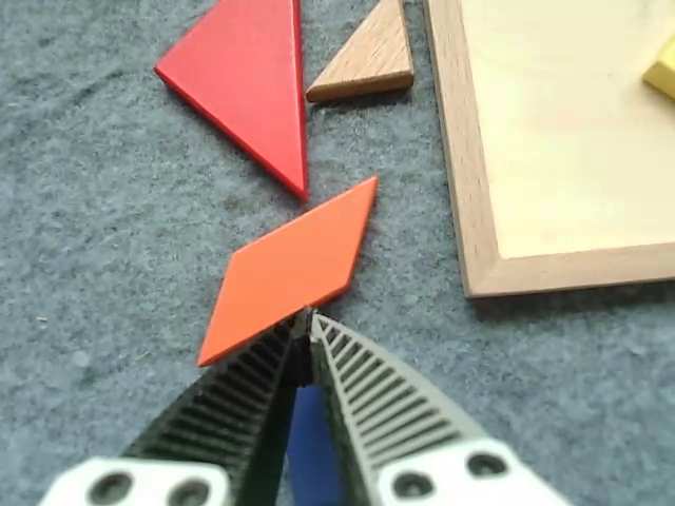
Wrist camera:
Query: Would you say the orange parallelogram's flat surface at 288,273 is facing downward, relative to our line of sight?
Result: No.
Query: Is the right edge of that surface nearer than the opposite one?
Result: Yes.
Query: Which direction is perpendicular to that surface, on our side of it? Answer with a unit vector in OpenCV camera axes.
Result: x=-0.11, y=-0.22, z=-0.97
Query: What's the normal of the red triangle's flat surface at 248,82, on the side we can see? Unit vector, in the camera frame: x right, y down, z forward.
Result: x=-0.09, y=-0.22, z=-0.97
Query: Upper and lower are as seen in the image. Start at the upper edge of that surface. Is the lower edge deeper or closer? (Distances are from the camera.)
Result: Closer.
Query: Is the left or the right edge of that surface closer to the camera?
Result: Right.
